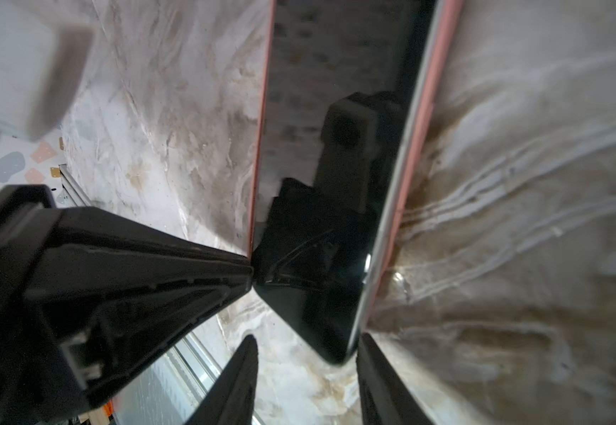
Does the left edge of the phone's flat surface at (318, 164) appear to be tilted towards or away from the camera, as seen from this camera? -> away from the camera
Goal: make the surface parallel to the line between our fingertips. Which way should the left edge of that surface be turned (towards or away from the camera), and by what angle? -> turn it towards the camera by 37°
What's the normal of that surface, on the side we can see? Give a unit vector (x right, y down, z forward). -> [-0.60, 0.14, -0.79]
